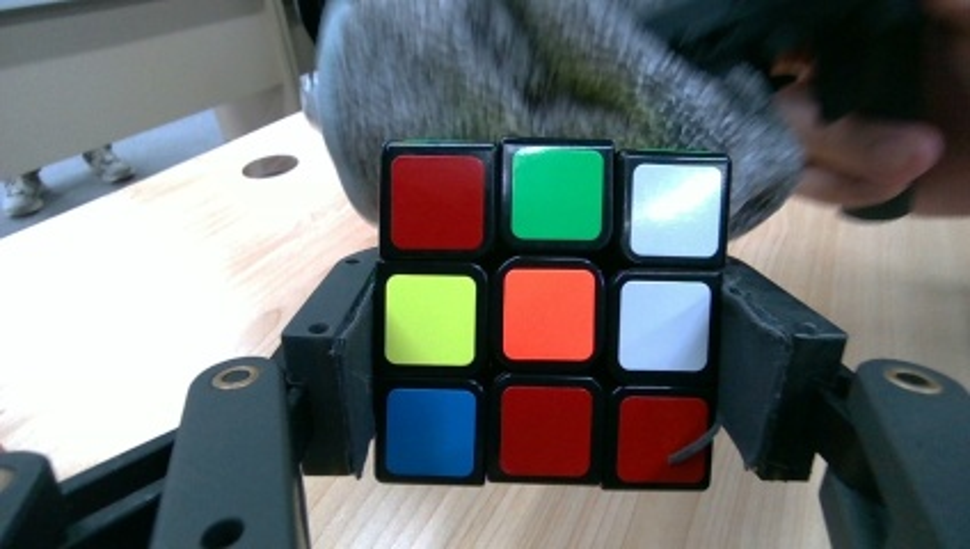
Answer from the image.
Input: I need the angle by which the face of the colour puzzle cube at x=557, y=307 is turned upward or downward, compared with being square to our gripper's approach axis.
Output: up by 14°
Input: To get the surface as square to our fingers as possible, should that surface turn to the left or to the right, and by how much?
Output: turn it right by 4°
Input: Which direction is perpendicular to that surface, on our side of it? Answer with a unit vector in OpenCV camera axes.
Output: [-0.07, 0.06, -1.00]
